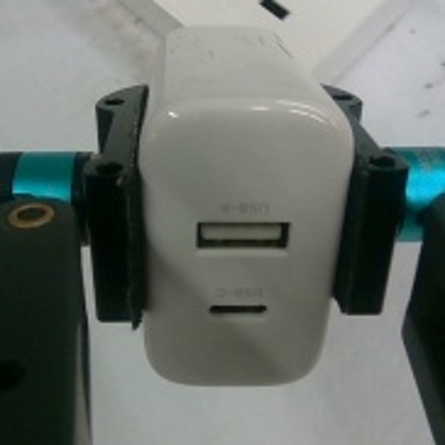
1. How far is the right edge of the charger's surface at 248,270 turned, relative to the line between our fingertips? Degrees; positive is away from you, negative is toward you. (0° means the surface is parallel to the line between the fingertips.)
1
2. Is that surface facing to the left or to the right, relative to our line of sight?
To the right.
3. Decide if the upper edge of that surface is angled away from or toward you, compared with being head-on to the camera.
Toward me.
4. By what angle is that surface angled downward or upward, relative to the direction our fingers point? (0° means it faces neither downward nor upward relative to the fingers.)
8 deg downward.
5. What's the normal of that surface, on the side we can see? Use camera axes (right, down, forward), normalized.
(0.09, 0.55, -0.83)
